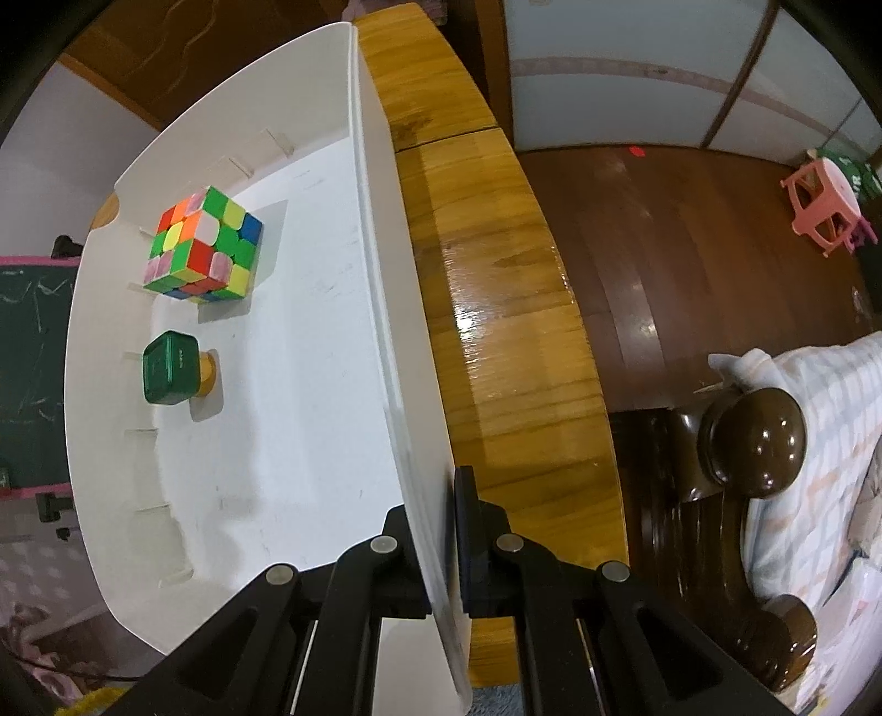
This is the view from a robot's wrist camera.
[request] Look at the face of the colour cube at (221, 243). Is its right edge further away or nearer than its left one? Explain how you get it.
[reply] Normal (right, down, forward): (0.98, -0.02, -0.21)
Result: Further away
